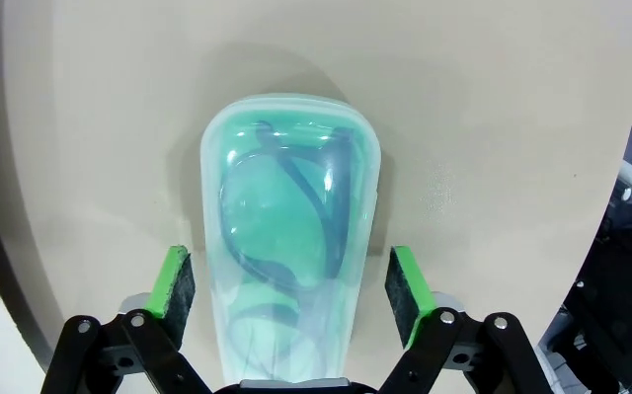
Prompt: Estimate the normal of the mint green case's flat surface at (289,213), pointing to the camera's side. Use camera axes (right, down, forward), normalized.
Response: [0.05, 0.31, -0.95]

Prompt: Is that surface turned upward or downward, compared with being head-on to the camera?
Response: downward

